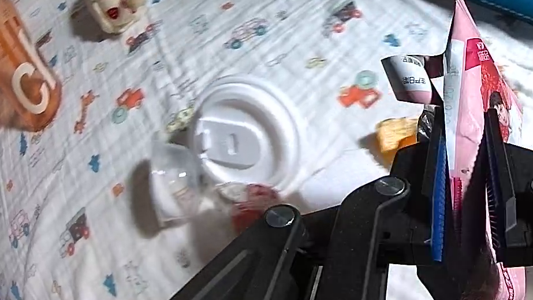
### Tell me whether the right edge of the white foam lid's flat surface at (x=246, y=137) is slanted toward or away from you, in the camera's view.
Toward.

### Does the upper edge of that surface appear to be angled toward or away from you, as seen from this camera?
Toward.

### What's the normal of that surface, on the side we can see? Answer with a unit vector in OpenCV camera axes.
[-0.13, 0.29, -0.95]

